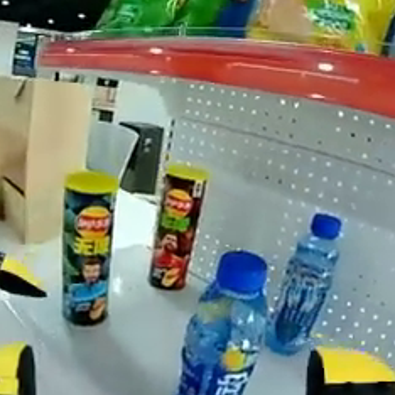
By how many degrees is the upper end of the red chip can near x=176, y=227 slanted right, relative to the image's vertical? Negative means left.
12

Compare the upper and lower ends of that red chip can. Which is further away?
lower

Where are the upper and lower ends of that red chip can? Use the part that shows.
x=189, y=165 and x=163, y=288

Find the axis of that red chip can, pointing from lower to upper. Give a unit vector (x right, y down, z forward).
x=0.20, y=-0.94, z=-0.27

